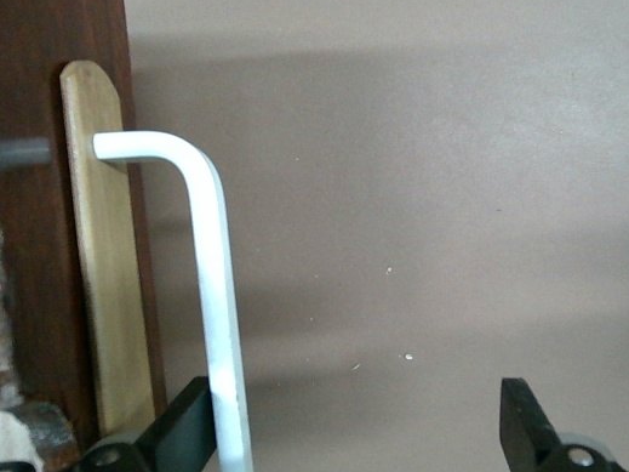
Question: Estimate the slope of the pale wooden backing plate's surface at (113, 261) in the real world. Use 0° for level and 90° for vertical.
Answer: 67°

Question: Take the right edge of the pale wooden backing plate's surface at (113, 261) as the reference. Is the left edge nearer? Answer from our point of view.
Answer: Yes

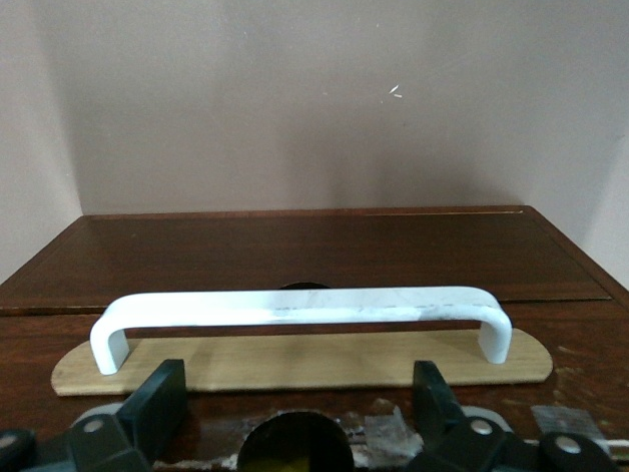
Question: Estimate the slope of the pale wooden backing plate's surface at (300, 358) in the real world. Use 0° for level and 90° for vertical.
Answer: 89°

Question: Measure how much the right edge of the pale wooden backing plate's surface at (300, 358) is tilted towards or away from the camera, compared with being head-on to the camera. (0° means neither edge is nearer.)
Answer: 4° towards the camera

